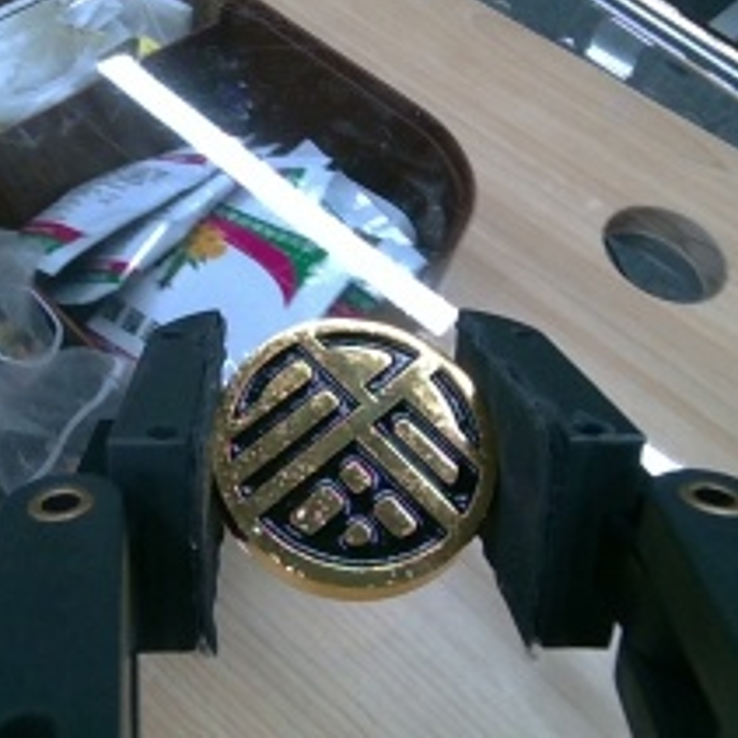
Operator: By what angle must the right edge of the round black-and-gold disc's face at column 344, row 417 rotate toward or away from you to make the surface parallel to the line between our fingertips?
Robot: 0 degrees
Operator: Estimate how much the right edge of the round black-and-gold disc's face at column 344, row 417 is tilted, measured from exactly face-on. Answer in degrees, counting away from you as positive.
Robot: 5
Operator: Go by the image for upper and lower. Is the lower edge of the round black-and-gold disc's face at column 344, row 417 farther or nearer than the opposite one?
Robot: nearer
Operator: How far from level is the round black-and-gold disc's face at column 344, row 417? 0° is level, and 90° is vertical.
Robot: 5 degrees
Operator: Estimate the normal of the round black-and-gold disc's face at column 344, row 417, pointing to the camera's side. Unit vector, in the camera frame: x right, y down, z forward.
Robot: [0.10, -0.50, -0.86]
